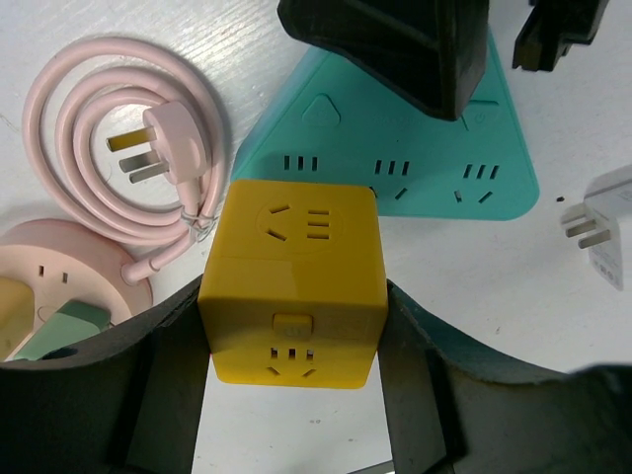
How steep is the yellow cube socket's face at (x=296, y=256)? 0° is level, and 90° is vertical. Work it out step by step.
Normal (right, down, forward): (0.06, -0.70, -0.71)
Up: (0.00, 0.49, -0.87)
Result: 74 degrees

